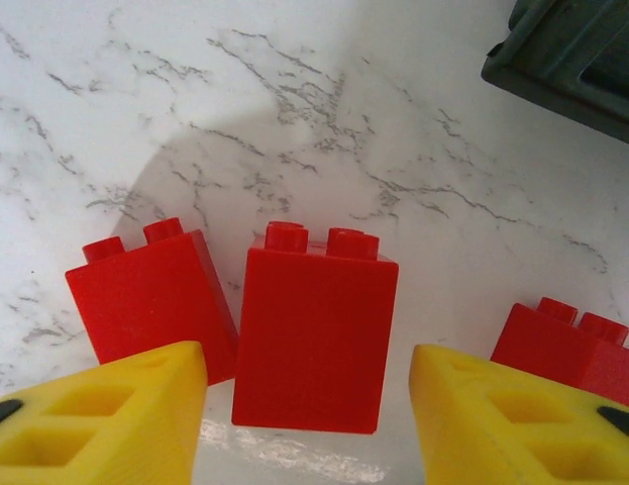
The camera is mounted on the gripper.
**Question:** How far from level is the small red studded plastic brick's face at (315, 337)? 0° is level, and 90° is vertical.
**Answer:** 2°.

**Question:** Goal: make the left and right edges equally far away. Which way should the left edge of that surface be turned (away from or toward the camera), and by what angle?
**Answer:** Turn it away from the camera by 4°.

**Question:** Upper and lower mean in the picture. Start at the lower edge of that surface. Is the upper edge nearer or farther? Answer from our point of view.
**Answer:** Nearer.

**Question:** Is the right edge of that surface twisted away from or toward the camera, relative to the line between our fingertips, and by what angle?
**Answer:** Away by 3°.

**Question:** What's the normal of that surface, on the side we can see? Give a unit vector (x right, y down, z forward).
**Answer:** x=0.06, y=0.10, z=-0.99

